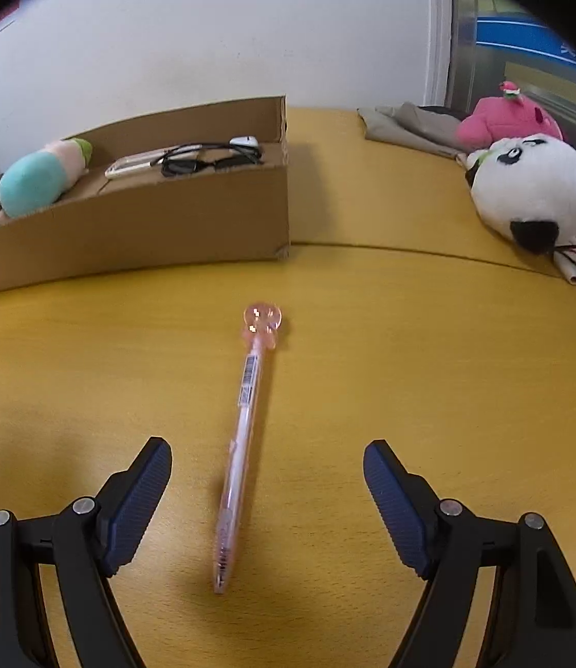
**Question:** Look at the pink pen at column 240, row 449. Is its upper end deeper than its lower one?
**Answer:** Yes.

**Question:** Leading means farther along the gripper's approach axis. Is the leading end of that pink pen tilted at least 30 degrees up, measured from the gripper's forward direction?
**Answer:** Yes.

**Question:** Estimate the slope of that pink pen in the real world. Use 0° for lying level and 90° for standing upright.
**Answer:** 4 degrees.

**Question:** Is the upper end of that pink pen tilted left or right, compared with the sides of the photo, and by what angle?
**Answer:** Right by 9 degrees.

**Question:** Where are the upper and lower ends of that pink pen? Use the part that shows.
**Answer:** column 264, row 303 and column 218, row 593

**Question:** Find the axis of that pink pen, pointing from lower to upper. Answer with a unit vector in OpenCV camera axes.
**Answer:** [0.09, -0.80, 0.59]

